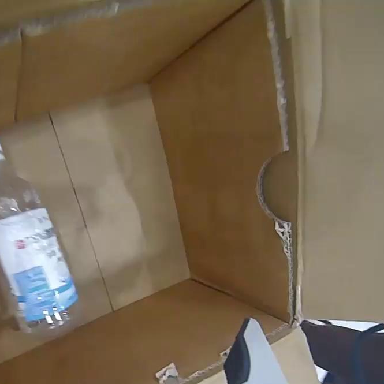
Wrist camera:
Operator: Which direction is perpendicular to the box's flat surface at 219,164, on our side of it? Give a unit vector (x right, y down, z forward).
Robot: x=-0.79, y=0.25, z=-0.56
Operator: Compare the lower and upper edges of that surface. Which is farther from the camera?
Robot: the lower edge
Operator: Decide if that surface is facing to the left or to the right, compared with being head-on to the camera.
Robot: to the left
